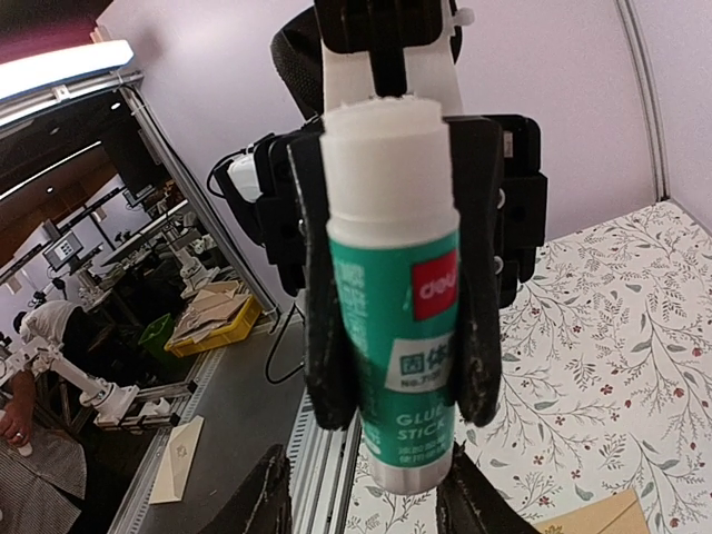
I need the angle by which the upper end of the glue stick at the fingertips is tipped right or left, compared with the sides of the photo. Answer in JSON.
{"direction": "left", "degrees": 4}
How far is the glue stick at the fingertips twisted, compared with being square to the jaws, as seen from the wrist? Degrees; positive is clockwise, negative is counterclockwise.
-5
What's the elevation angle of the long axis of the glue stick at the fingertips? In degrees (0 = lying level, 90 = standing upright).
69 deg.
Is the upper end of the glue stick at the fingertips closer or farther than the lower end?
Closer.
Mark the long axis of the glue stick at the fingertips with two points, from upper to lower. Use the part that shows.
(384, 98) and (409, 494)
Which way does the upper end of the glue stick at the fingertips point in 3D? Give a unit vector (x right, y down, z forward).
x=-0.11, y=-0.91, z=-0.40
